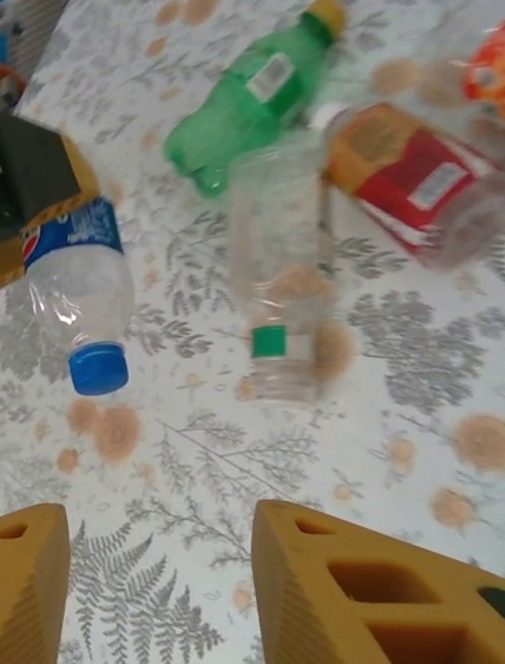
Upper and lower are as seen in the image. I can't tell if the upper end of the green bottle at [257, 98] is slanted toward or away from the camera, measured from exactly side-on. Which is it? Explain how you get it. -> Ends: upper [346, 10]; lower [181, 174]
Axis, lower to upper (right, down, forward): x=0.68, y=-0.72, z=0.17
Result: away
